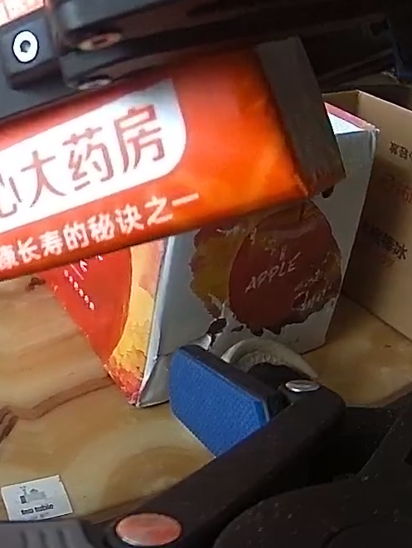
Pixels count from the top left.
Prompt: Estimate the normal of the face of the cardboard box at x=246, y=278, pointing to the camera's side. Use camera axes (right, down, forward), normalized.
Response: x=0.56, y=0.51, z=-0.65

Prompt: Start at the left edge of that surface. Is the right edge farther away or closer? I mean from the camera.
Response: farther away

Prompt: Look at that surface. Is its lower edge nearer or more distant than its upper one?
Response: more distant

